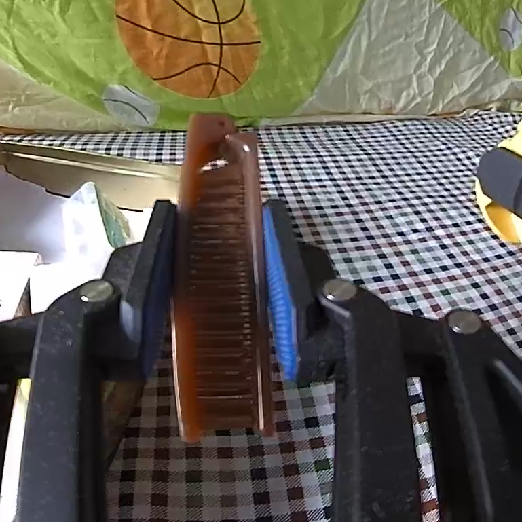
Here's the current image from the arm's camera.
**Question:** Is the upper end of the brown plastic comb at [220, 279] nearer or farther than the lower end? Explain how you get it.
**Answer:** Ends: upper [218, 113]; lower [223, 441]
Axis, lower to upper (right, down, forward): (-0.05, -0.98, 0.20)
Result: farther

